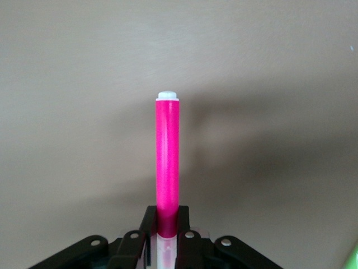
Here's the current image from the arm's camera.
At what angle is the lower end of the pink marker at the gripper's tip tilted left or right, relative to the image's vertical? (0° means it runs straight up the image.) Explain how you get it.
Ends: lower [168, 237]; upper [167, 91]
Result: 0 deg
